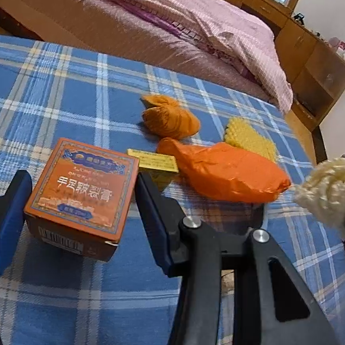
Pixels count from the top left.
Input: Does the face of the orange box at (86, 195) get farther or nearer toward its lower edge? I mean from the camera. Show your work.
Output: Normal (right, down, forward): x=0.33, y=-0.52, z=-0.79
Result: Nearer
